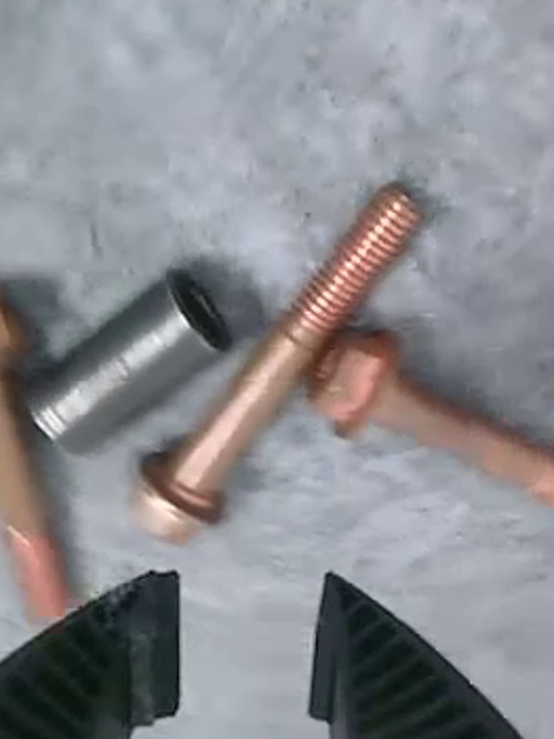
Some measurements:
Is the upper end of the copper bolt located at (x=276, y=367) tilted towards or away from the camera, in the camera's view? towards
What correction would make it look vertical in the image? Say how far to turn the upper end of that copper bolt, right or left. turn it 38° left
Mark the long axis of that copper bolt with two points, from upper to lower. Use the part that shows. (x=410, y=195) and (x=148, y=532)
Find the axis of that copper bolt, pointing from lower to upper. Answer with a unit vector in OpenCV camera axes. x=0.60, y=-0.77, z=-0.24
